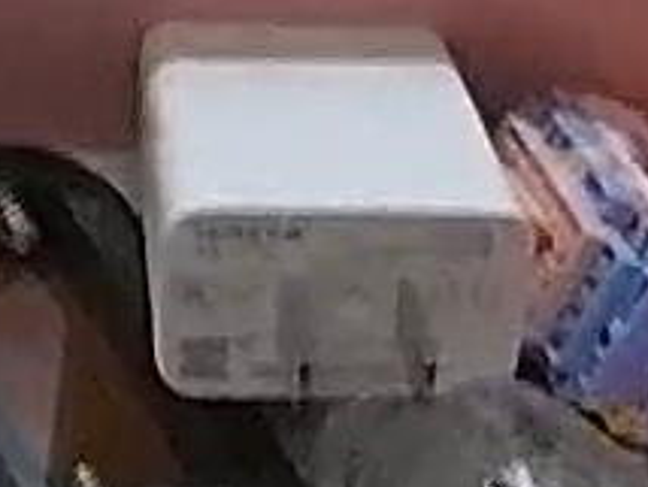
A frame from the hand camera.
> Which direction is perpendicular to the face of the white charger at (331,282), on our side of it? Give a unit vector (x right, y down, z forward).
x=0.16, y=0.40, z=-0.90
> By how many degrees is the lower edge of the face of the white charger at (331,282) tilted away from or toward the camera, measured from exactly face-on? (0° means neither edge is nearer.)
25 deg away from the camera
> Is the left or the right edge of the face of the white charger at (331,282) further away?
the right edge
